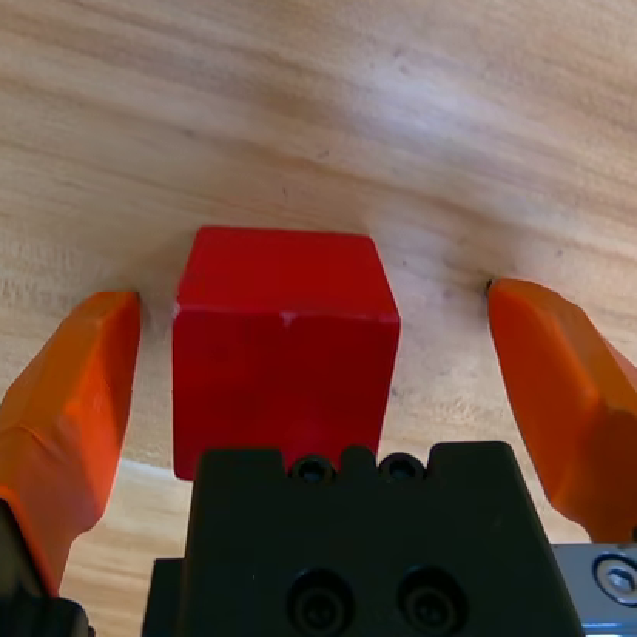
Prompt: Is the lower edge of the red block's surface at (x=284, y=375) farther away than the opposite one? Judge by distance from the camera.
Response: yep

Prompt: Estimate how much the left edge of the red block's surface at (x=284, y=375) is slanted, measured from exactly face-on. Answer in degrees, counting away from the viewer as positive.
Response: -2

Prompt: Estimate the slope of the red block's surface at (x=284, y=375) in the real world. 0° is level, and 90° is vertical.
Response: 3°

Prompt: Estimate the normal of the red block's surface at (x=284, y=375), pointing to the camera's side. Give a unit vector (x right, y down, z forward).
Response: x=0.07, y=0.46, z=-0.89

